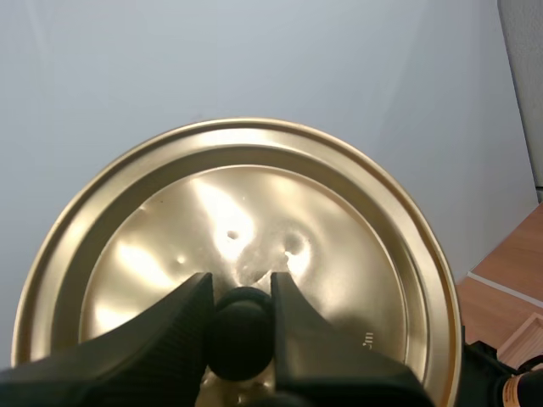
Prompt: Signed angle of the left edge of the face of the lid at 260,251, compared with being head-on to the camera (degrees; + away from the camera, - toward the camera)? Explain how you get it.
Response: Normal (right, down, forward): [-0.01, -0.12, -0.99]
Result: 2

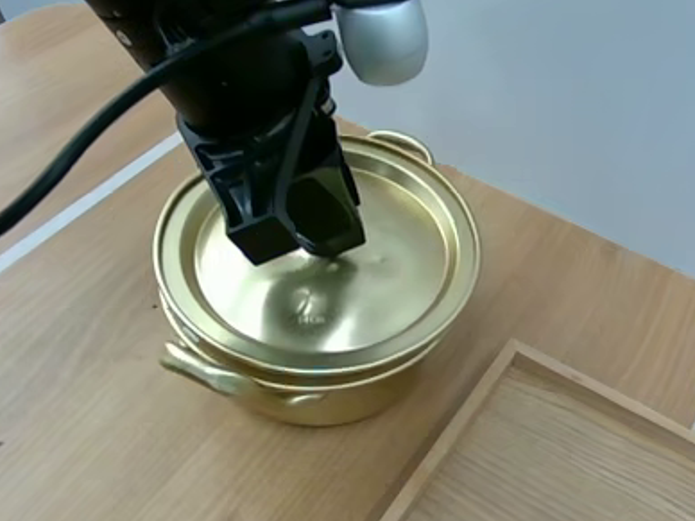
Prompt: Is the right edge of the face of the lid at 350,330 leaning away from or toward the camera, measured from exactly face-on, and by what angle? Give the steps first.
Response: Normal (right, down, forward): [0.01, -0.68, -0.73]
Result: 0°

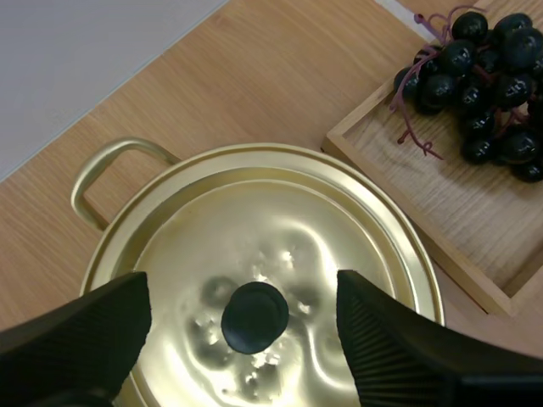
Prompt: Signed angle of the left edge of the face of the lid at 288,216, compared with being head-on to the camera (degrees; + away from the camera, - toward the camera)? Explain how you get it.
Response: Normal (right, down, forward): [-0.05, -0.26, -0.96]
Result: 0

